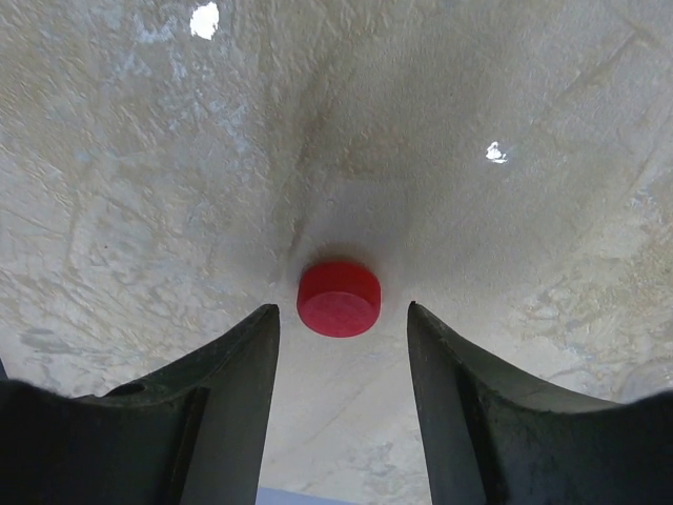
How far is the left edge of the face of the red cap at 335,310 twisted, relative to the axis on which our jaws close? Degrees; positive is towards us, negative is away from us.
-2

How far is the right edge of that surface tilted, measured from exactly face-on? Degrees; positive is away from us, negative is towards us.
-4

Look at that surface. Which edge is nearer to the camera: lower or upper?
upper

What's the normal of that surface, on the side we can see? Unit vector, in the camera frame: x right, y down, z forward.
(-0.05, 0.66, -0.75)

